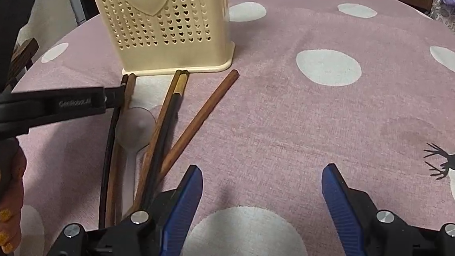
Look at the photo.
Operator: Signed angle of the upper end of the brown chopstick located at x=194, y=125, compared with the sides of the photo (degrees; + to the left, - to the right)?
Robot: -36
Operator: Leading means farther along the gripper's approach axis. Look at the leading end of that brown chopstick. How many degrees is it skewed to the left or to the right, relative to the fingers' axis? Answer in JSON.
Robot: {"direction": "right", "degrees": 24}
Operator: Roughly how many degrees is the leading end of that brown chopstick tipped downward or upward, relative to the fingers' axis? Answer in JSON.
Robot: {"direction": "up", "degrees": 29}
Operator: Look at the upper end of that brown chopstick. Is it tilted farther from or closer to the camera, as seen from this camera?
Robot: Farther.
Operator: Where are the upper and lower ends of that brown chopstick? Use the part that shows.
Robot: x=236, y=70 and x=155, y=182
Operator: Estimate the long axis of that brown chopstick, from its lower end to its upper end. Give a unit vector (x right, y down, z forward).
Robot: [0.44, -0.71, 0.55]
